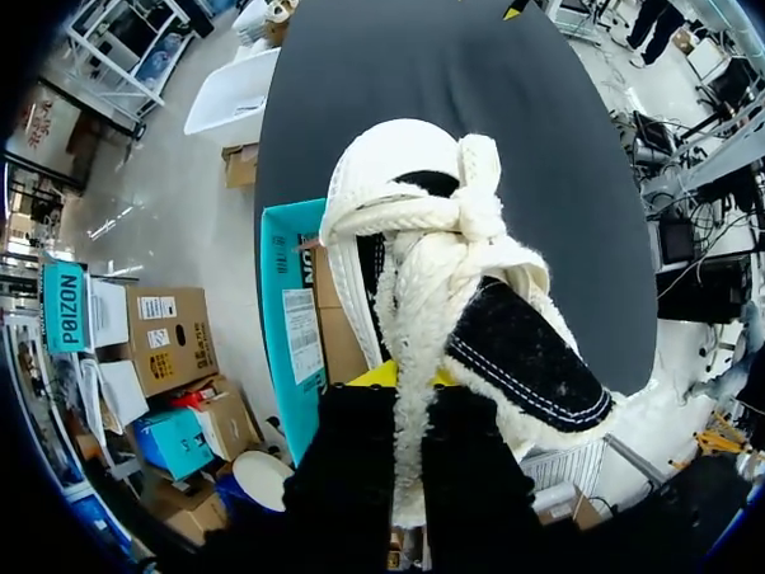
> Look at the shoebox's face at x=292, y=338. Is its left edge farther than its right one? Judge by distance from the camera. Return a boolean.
False
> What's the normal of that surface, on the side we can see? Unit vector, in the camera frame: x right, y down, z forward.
x=0.97, y=-0.10, z=-0.20
